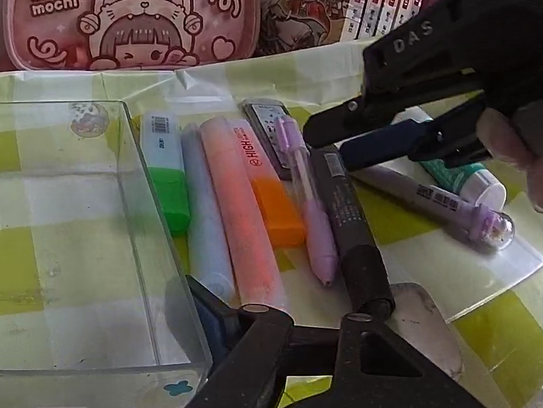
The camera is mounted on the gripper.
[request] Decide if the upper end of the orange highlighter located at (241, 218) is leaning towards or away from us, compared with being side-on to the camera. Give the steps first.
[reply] Ends: upper (211, 118); lower (267, 318)
Axis, lower to upper (right, down, forward): x=-0.24, y=-0.63, z=0.73
Result: Away
